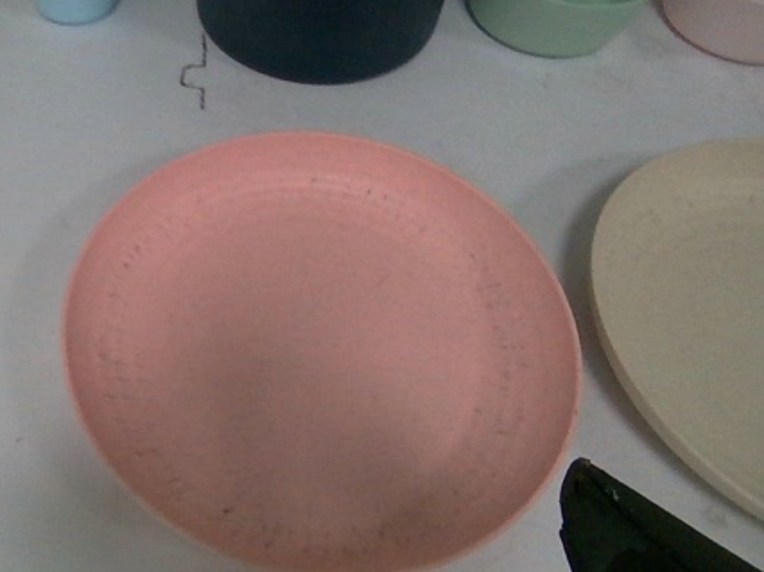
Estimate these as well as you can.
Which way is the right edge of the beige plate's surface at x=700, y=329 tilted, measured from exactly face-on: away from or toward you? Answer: away
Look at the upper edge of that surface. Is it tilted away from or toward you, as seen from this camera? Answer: away
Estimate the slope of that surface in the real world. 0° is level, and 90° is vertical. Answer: 0°
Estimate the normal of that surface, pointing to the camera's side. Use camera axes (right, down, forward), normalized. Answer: (0.21, -0.57, -0.79)
